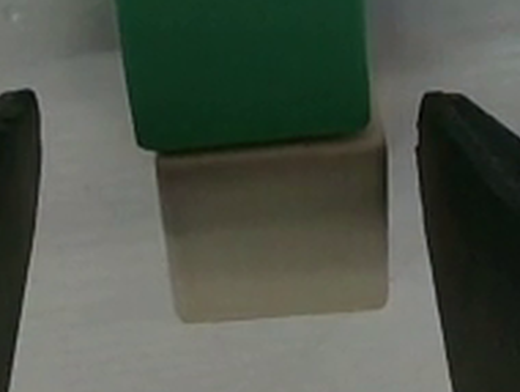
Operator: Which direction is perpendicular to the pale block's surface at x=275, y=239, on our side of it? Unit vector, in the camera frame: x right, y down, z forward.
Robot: x=0.03, y=0.65, z=-0.76
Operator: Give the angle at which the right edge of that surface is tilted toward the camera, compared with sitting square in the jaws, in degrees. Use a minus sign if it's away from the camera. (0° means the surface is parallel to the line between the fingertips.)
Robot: -1
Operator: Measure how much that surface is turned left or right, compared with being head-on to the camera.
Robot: right by 3 degrees
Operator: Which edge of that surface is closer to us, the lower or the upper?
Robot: upper
